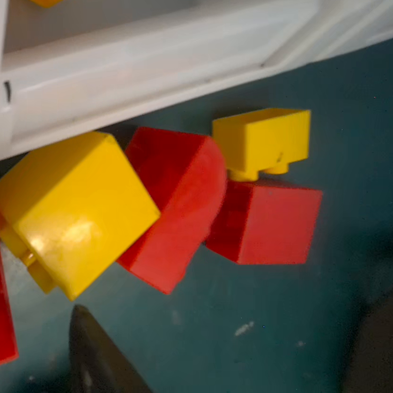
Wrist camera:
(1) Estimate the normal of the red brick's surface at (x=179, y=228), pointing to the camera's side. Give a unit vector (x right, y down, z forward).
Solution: [0.72, 0.25, -0.65]
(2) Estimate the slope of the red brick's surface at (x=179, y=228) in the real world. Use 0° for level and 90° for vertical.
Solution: 3 degrees
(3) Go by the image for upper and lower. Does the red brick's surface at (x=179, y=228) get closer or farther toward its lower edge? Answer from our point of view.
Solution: farther
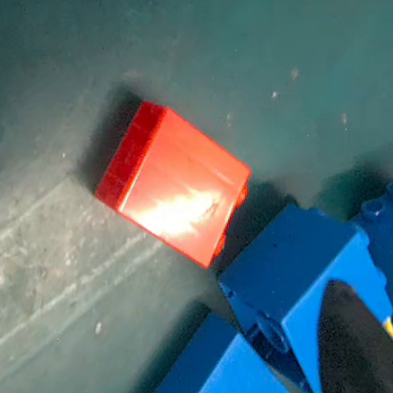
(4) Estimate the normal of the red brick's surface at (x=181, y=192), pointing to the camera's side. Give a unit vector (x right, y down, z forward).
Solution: [0.53, 0.24, -0.81]
